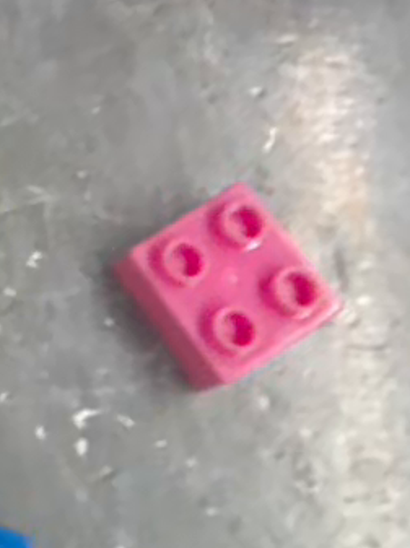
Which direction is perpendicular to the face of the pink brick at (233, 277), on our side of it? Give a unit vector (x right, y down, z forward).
x=0.23, y=-0.17, z=-0.96
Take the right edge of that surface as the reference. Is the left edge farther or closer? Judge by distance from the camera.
closer
